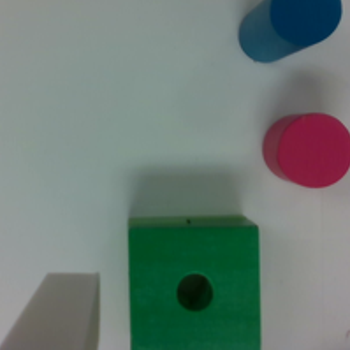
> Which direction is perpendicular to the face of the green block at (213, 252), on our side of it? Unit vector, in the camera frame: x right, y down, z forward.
[0.07, 0.10, -0.99]
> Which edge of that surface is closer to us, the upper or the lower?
upper
